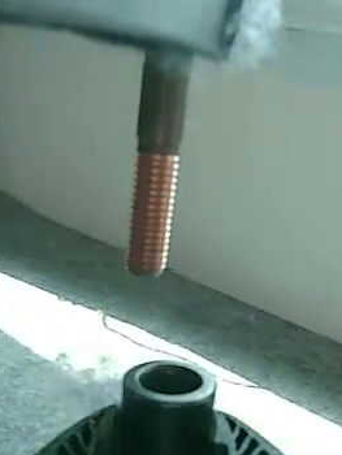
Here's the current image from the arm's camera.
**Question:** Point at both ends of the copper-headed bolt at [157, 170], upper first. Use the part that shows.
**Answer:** [171, 56] and [144, 274]

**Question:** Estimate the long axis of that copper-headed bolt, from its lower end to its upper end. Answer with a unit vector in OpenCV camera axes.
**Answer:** (0.14, -0.97, -0.18)

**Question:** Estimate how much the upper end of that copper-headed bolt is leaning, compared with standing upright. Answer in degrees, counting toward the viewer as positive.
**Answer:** -7

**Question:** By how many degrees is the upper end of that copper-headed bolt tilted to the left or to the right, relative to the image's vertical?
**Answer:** To the right by 7°.

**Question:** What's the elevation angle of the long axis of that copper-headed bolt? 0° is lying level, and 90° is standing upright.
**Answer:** 83°.

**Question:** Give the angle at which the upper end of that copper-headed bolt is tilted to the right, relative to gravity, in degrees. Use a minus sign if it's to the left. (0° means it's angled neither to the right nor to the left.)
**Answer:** 0

